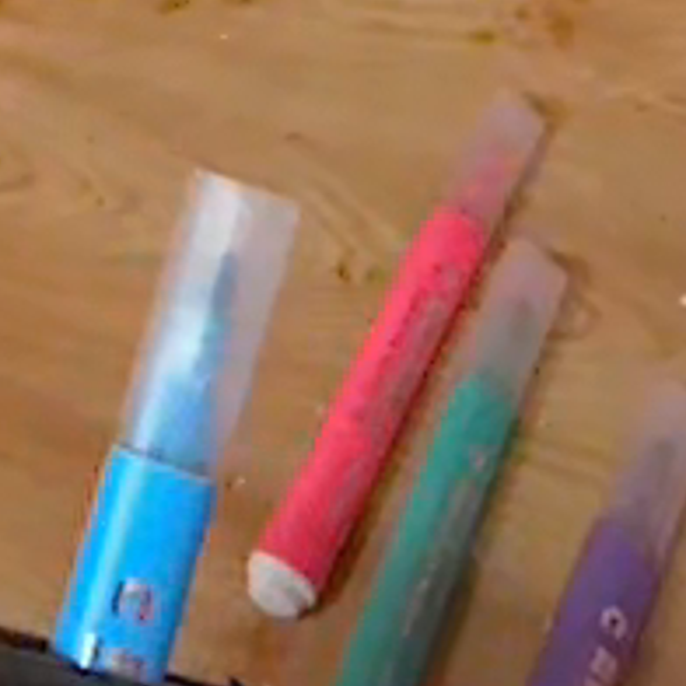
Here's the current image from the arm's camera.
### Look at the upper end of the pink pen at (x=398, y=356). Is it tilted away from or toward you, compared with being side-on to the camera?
Away

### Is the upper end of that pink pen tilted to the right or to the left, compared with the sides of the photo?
Right

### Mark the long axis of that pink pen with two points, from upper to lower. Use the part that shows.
(x=528, y=99) and (x=266, y=616)

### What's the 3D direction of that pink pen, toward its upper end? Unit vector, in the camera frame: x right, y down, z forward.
[0.42, -0.74, 0.53]

